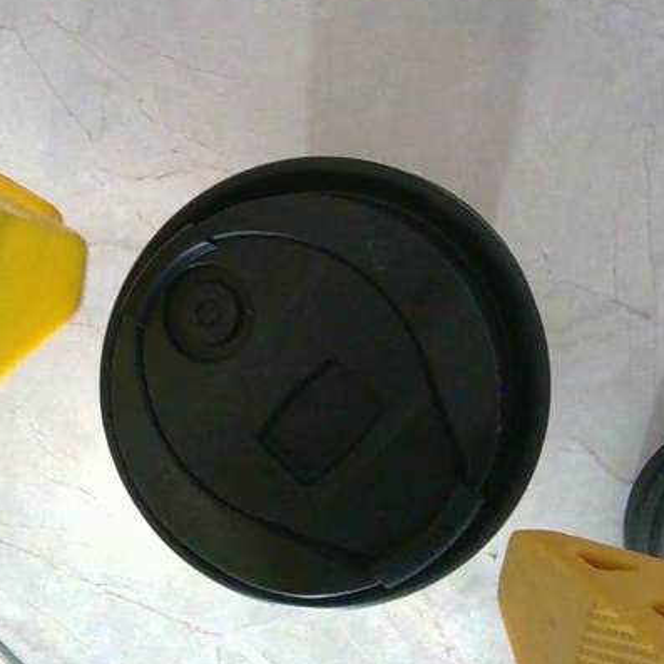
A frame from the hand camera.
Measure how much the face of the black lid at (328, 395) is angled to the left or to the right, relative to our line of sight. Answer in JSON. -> {"direction": "left", "degrees": 9}
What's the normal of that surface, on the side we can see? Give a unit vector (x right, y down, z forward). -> (-0.15, 0.03, -0.99)
